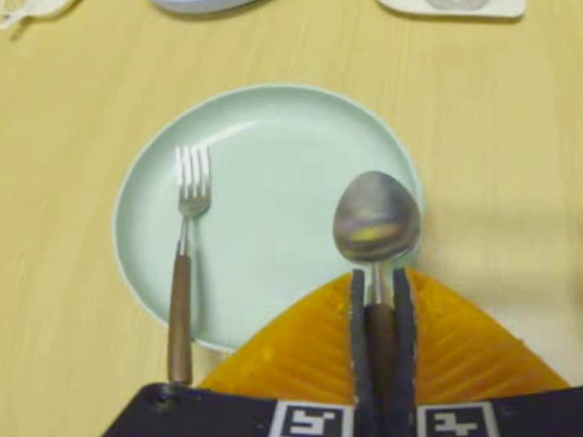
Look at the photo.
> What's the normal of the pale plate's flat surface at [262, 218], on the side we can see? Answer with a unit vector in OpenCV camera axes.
[-0.24, -0.33, -0.91]
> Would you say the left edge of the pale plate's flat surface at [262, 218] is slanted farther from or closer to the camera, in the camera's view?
farther
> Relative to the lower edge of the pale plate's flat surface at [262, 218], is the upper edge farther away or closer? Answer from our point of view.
farther away
